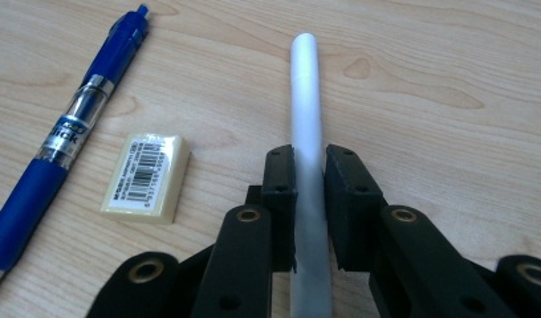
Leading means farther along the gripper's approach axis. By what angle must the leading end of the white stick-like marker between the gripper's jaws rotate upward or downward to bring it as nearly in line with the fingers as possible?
Turn it down by 45°
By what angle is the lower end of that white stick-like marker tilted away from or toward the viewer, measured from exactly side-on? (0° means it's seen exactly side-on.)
Toward by 30°
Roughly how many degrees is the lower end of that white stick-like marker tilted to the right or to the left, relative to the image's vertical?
Right by 2°
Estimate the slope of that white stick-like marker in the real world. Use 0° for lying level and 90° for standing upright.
0°
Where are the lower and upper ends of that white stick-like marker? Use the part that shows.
(x=314, y=317) and (x=304, y=33)
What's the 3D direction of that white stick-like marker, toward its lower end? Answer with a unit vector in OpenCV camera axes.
[-0.03, 0.89, -0.45]
